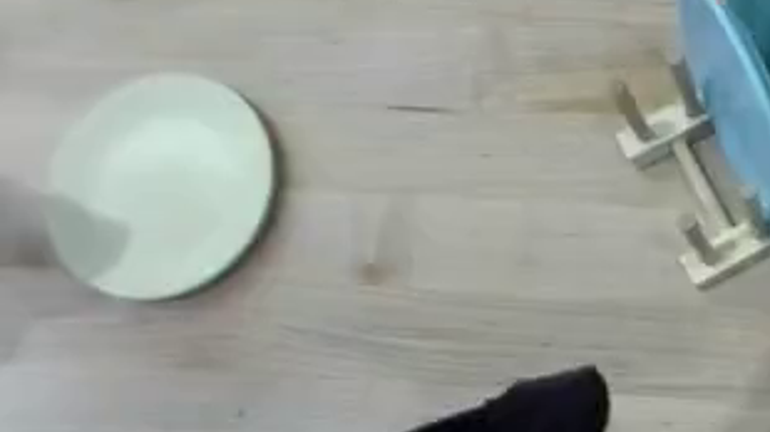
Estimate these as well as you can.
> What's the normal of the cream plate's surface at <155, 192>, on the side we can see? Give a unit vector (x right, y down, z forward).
(-0.47, -0.28, -0.84)
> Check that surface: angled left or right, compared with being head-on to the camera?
left
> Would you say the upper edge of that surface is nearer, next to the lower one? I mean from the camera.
no
